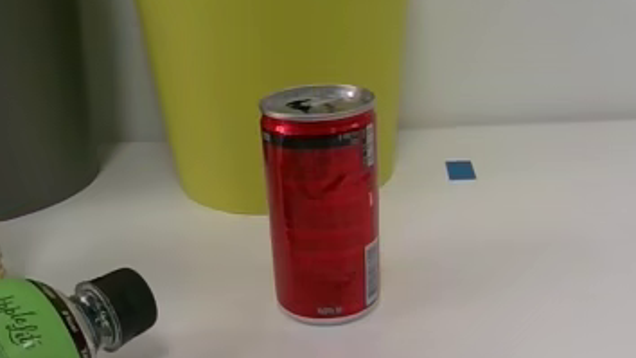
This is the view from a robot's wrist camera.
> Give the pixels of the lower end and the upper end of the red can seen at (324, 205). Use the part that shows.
(330, 323) and (317, 86)
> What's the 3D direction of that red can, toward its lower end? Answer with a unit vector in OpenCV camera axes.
[0.05, 0.93, 0.38]
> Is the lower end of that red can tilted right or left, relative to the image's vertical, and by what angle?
Right by 3 degrees
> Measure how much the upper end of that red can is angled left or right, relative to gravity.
0 degrees
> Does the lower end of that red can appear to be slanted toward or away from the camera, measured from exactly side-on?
Away from the camera
